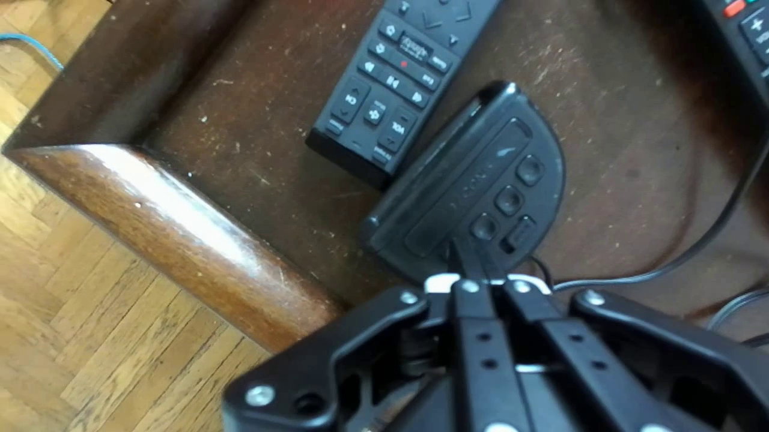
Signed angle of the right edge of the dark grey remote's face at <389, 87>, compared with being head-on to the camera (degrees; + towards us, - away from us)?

-1

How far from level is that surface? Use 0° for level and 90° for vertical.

3°

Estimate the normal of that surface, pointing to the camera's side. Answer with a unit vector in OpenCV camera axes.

x=0.00, y=0.12, z=-0.99

